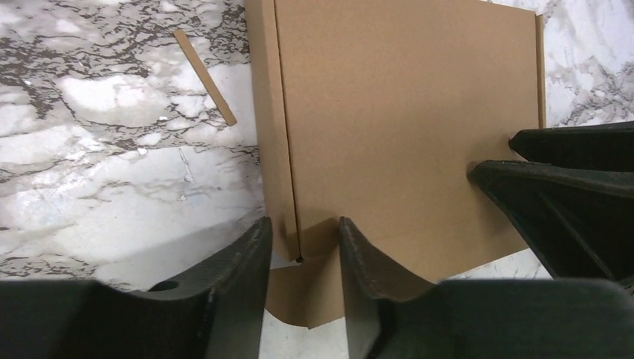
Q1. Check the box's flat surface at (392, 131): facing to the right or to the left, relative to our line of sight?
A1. right

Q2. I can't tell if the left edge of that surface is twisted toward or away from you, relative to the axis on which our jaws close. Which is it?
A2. toward

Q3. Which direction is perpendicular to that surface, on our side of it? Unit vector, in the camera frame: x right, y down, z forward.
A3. (0.44, 0.00, -0.90)

